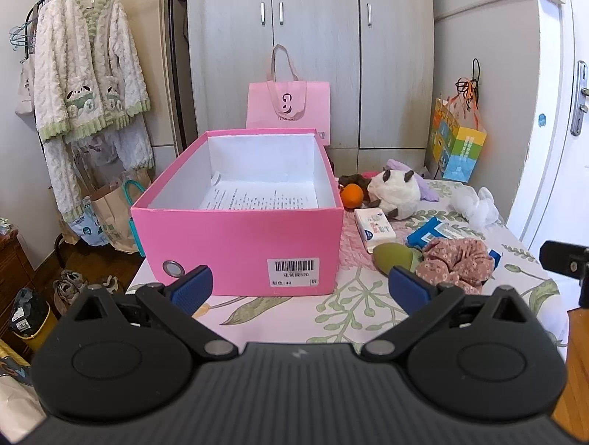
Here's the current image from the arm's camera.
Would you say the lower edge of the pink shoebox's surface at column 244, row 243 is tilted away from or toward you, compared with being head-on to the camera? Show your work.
Normal (right, down, forward): [0.00, 0.56, -0.83]
Result: Away from me.
